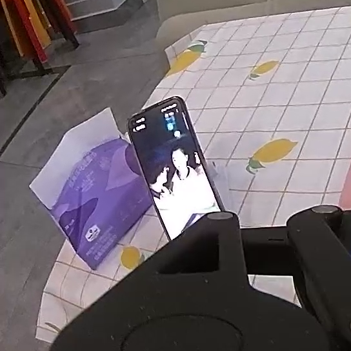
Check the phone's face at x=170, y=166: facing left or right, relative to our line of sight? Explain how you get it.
Normal (right, down, forward): [-0.35, 0.05, -0.94]
Result: left
